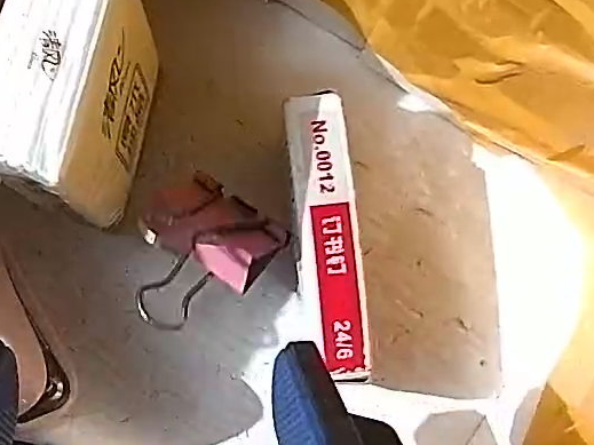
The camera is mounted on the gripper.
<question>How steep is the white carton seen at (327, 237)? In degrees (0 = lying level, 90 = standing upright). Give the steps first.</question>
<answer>Ends: upper (305, 95); lower (343, 380)
Axis, lower to upper (right, down, forward): (-0.13, -0.98, 0.15)
Up: (0.11, -0.16, -0.98)
Result: 0°</answer>
